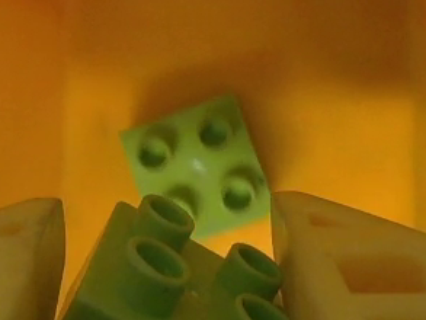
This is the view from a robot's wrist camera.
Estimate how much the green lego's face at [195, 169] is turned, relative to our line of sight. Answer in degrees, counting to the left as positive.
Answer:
4
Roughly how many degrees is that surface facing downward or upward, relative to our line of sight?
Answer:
7° down.
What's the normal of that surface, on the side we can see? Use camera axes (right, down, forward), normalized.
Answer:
(-0.03, 0.11, -0.99)
